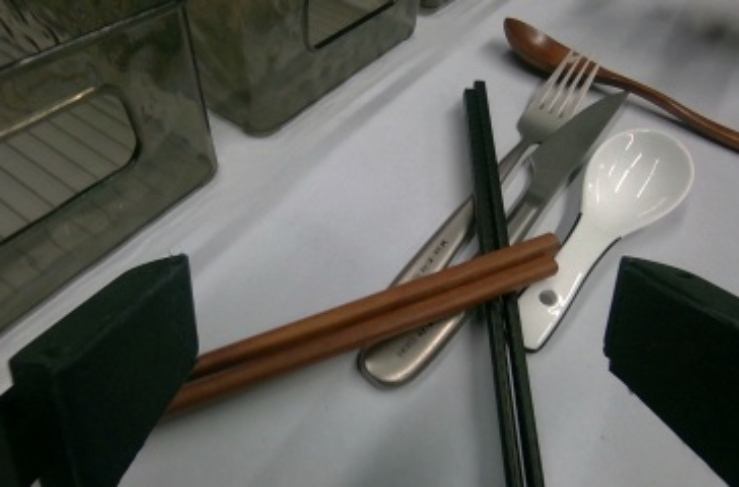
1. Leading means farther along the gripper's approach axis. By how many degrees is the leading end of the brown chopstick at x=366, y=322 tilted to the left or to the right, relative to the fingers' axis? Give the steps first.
Ends: right x=560, y=248; left x=163, y=398
Axis, left to right (right, down, forward): [0.92, -0.31, 0.25]
Fingers: [-0.02, -0.30, 0.95]
Result: To the right by 71 deg.
